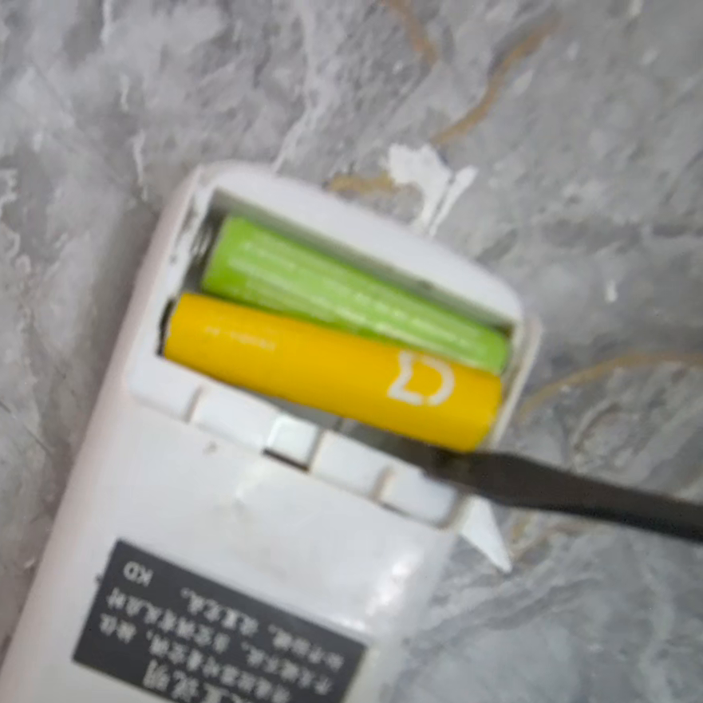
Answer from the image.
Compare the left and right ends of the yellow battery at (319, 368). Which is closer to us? Left.
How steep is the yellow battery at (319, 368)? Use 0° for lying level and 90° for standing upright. 1°.
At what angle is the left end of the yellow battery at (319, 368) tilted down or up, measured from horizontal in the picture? 18° up.
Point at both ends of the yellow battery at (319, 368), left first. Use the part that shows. (169, 321) and (492, 423)
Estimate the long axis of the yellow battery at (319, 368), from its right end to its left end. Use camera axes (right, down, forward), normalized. [-0.90, -0.32, -0.30]
